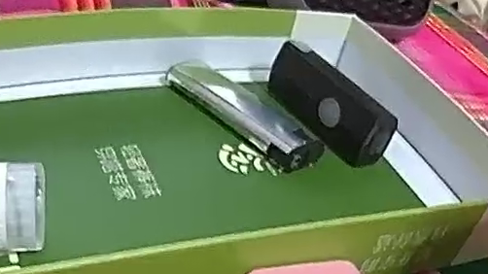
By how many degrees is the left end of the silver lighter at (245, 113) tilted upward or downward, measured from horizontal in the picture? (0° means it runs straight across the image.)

up by 34°

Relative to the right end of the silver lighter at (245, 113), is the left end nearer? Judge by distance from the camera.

nope

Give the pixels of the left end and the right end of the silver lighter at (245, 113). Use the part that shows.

(171, 64) and (317, 163)

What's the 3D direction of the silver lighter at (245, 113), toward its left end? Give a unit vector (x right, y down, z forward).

x=-0.71, y=-0.51, z=0.48

